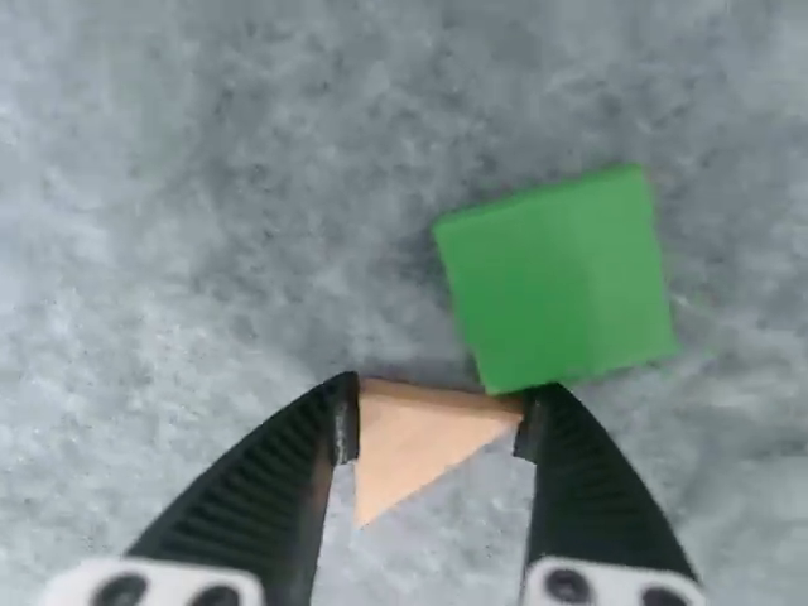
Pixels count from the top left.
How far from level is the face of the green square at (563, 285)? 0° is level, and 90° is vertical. 2 deg
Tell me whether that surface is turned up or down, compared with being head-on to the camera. down
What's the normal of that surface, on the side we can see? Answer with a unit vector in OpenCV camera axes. [-0.13, 0.38, -0.92]
